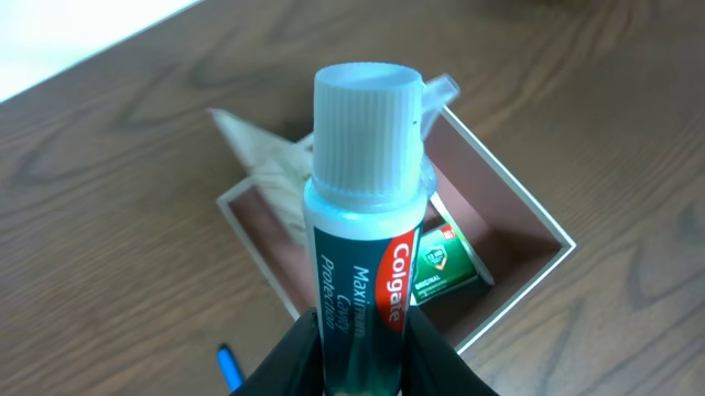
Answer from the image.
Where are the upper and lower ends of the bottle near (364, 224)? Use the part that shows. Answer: (363, 63) and (364, 395)
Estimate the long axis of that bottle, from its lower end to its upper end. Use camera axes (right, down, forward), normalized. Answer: (-0.01, -0.92, -0.39)
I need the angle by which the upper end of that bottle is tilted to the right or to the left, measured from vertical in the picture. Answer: 0°.
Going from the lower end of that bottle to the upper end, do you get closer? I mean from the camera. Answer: Yes.
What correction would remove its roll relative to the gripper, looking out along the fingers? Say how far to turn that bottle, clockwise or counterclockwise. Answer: Turn it CW by 1°.
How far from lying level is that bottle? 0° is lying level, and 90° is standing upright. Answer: 41°.
